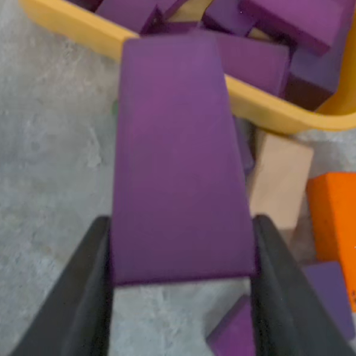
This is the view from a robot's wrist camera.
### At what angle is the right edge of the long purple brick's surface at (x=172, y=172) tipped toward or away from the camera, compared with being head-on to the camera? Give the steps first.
Normal (right, down, forward): x=0.02, y=-0.30, z=-0.95
Result: 0 degrees.

